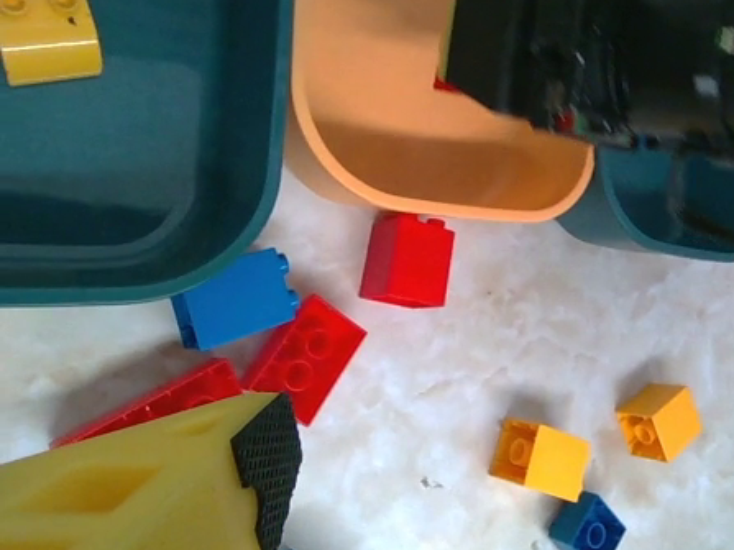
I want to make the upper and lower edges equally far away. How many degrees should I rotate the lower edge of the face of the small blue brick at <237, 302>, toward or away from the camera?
turn it 1° away from the camera
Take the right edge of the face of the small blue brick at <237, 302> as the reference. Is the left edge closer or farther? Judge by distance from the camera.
closer
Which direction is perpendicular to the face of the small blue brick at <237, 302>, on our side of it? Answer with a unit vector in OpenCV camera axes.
(0.41, -0.05, -0.91)
